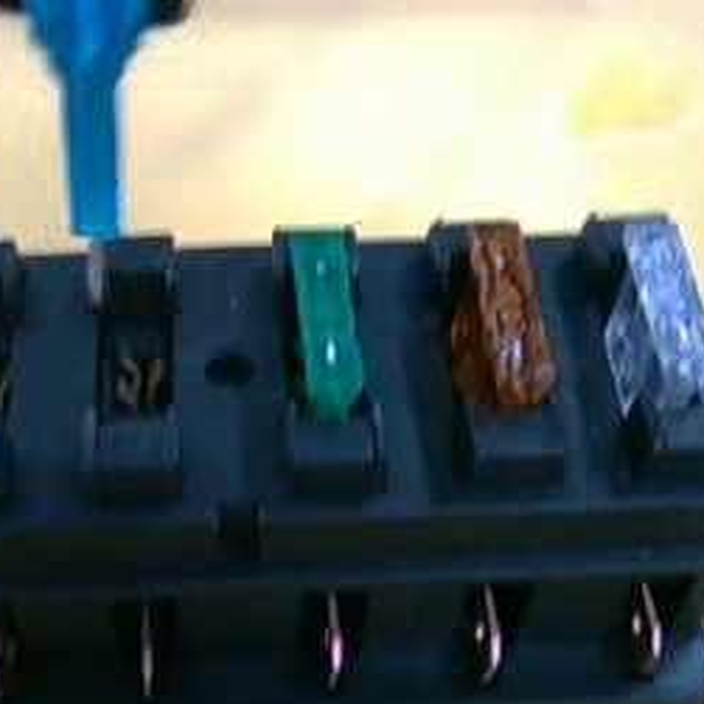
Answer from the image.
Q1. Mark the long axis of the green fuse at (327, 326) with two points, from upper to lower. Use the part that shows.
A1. (316, 230) and (337, 419)

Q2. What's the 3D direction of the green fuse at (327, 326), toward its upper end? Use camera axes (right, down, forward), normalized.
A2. x=-0.10, y=-0.72, z=0.69

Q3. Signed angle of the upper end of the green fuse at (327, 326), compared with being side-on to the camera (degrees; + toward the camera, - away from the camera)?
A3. -45

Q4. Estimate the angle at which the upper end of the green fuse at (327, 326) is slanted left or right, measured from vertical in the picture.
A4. left by 7 deg

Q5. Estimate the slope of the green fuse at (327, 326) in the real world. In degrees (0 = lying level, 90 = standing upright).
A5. 2 deg

